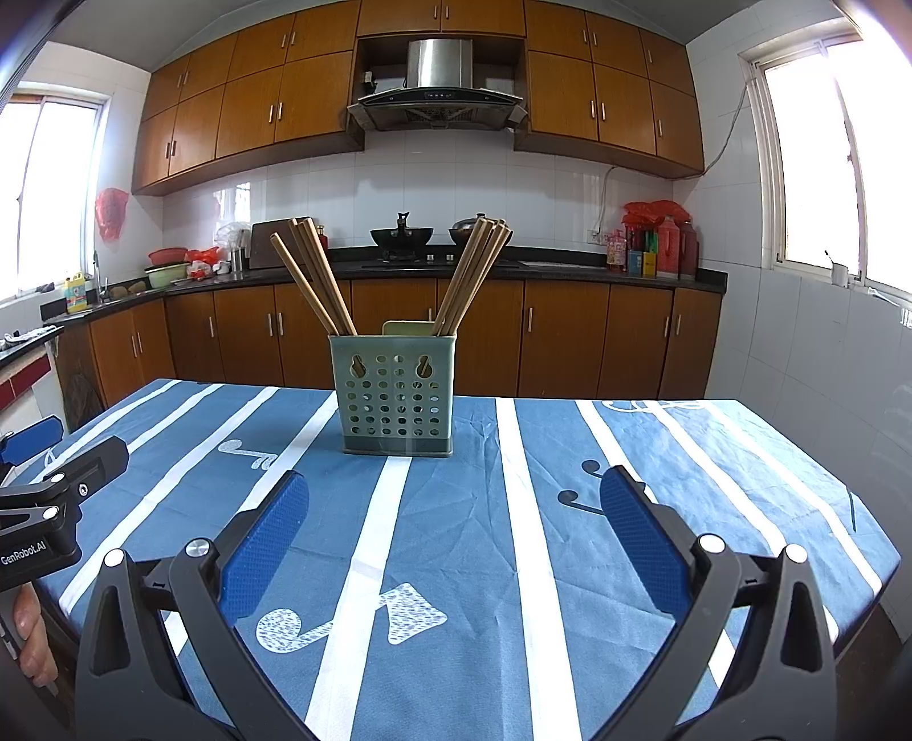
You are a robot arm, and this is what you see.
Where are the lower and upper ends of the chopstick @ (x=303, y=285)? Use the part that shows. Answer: (x=336, y=335) and (x=272, y=234)
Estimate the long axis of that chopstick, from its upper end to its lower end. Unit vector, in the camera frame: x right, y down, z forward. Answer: [0.36, 0.72, 0.59]
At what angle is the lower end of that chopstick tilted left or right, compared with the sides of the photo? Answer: Right by 32°.
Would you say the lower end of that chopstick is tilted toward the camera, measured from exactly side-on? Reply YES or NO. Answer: NO
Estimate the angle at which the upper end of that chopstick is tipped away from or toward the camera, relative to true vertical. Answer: Toward by 7°.
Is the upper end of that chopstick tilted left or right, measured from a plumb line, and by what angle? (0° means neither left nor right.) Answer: Left by 29°.
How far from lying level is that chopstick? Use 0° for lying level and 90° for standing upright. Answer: 61°.
